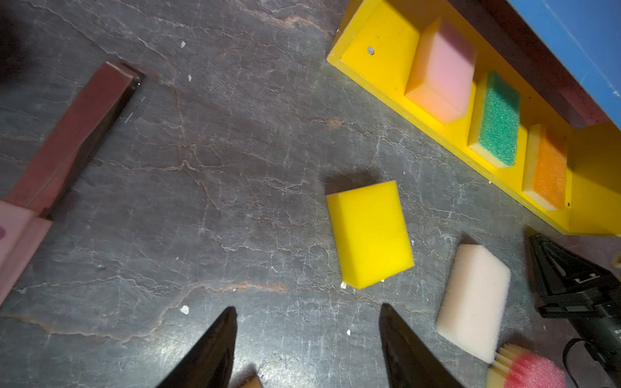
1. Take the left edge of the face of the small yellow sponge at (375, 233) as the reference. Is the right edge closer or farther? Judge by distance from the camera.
farther
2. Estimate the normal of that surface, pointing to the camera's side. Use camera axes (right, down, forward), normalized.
(0.37, -0.12, -0.92)
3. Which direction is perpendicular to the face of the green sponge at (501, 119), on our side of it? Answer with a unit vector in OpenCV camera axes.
(0.36, -0.10, -0.93)
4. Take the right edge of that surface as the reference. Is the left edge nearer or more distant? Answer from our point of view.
nearer
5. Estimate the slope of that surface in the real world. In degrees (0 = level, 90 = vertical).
1°
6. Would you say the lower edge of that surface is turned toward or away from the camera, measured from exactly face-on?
toward the camera
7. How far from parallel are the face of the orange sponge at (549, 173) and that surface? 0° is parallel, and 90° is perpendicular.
3°
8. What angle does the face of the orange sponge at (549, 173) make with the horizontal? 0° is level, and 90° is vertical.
4°
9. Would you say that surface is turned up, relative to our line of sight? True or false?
true
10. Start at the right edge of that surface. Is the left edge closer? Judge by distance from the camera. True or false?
true
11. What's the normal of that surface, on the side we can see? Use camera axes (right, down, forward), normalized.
(0.31, -0.12, -0.94)
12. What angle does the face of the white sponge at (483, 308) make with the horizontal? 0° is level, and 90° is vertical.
2°
